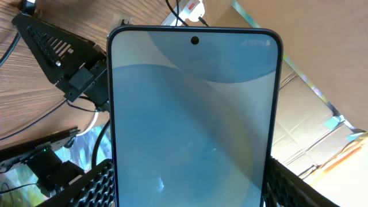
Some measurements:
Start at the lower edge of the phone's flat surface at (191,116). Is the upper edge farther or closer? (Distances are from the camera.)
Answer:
Closer
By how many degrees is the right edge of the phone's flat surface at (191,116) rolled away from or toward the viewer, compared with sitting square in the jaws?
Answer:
Toward the viewer by 1 degree
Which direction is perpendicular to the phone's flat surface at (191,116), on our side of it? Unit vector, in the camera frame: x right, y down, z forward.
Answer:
x=-0.02, y=0.21, z=-0.98
